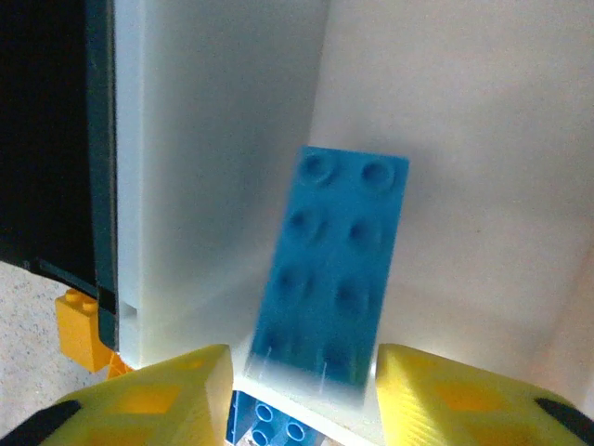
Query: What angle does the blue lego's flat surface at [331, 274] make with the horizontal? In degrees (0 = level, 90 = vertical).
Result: 26 deg.
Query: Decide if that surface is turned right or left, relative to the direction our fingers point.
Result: Left.
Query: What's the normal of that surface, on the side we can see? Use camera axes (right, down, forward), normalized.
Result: (-0.16, -0.07, -0.99)
